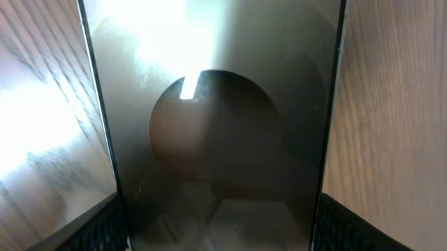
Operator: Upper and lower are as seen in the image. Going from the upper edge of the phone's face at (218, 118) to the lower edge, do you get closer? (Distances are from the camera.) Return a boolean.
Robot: False
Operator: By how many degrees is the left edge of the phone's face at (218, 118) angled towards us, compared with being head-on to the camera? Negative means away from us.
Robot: -5
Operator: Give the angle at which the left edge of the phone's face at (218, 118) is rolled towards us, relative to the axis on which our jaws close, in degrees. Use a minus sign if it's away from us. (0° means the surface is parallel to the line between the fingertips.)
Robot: -3
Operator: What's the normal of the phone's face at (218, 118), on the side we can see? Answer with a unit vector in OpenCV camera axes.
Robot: x=-0.06, y=0.31, z=-0.95
